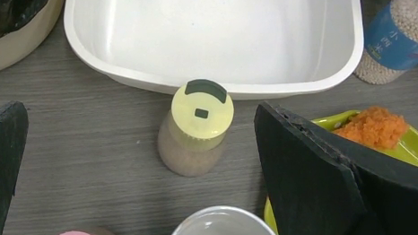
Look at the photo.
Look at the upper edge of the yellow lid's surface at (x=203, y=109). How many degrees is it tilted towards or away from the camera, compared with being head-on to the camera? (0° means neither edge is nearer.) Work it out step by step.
Normal (right, down, forward): (0.10, -0.28, -0.95)
Result: away from the camera by 17 deg
